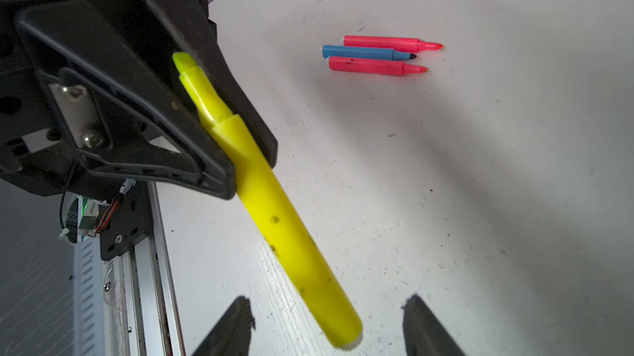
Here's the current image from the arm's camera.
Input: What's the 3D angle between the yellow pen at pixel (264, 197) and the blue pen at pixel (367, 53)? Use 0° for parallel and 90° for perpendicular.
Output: 50 degrees
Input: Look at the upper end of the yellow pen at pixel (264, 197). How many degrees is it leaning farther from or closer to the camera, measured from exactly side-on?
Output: 0 degrees
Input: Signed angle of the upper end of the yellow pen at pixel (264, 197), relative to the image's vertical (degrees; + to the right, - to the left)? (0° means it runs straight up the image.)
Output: -30
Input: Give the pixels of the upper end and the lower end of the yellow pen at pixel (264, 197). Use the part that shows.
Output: (179, 50) and (352, 348)
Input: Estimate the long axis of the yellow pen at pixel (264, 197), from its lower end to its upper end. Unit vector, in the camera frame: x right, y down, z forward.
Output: [-0.53, -0.85, -0.05]
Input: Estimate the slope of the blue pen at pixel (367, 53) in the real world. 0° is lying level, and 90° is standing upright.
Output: 3 degrees
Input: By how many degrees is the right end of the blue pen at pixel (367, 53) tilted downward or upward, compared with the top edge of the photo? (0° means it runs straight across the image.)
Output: down by 4 degrees
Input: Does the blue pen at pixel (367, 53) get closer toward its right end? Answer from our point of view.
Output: yes
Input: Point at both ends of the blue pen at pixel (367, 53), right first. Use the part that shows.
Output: (415, 57) and (321, 50)
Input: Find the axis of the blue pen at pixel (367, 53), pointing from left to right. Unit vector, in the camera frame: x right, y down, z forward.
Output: [0.90, 0.22, -0.38]
